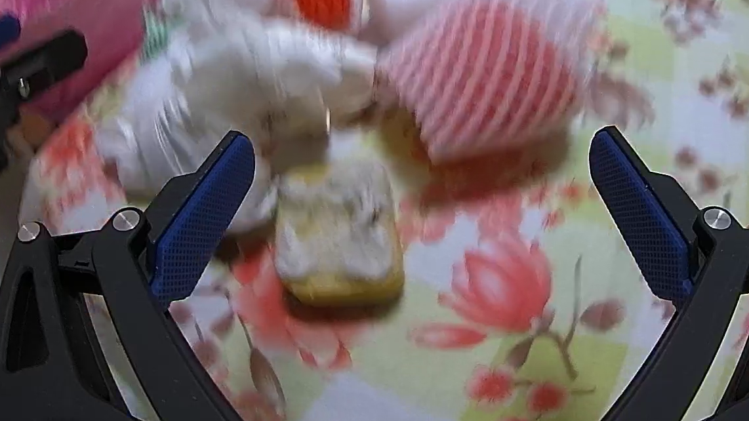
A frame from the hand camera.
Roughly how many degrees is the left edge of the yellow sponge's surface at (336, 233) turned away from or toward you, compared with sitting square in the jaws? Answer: away by 2 degrees
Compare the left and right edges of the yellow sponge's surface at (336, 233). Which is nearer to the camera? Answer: right
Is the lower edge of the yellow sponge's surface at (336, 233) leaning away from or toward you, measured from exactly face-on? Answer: toward
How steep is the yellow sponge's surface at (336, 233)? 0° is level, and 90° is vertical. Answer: 3 degrees
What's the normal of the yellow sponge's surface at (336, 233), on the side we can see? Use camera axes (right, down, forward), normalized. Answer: x=-0.12, y=-0.42, z=-0.90
